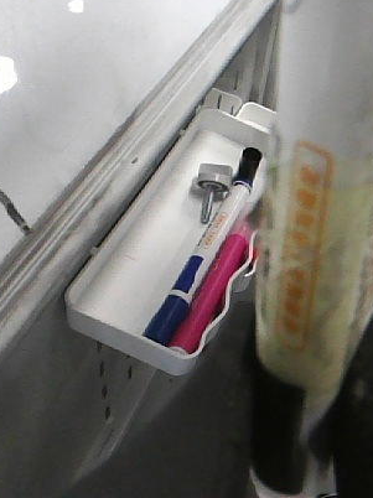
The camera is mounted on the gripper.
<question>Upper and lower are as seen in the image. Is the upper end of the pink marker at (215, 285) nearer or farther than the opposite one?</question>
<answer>Farther</answer>
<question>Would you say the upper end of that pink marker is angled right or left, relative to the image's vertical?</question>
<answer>Right</answer>
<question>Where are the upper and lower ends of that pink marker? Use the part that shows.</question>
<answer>(248, 222) and (180, 351)</answer>
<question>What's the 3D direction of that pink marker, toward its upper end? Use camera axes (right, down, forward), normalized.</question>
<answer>[0.42, -0.71, 0.57]</answer>
